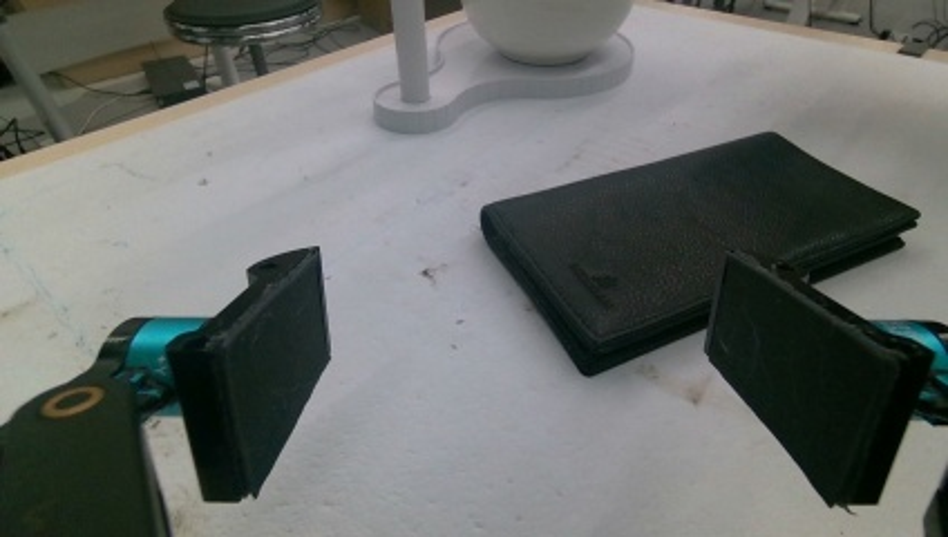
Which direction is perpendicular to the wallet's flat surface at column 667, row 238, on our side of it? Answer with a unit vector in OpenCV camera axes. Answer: x=0.01, y=-0.73, z=-0.68
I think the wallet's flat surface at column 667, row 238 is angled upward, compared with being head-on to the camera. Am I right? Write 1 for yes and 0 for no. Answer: 1
